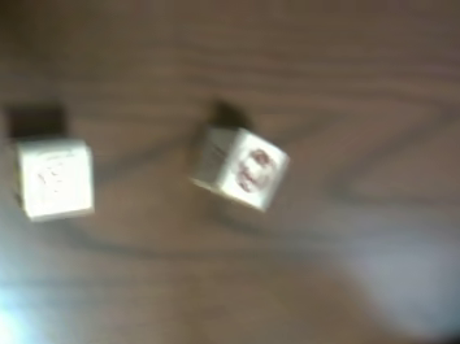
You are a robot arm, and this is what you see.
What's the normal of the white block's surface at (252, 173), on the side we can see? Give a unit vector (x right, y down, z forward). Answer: x=0.63, y=0.20, z=-0.75
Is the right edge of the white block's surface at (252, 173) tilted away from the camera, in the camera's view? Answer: Yes
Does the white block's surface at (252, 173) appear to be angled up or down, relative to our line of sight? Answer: Down
